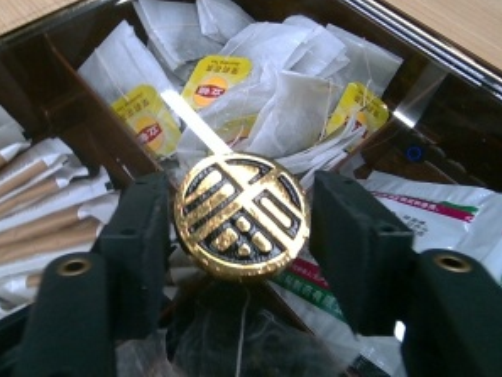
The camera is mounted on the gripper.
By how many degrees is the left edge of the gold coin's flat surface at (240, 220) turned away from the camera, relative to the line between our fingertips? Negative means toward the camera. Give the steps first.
Normal (right, down, forward): [0.10, -0.48, -0.87]
Line between the fingertips: [0.99, 0.00, 0.12]
Result: 0

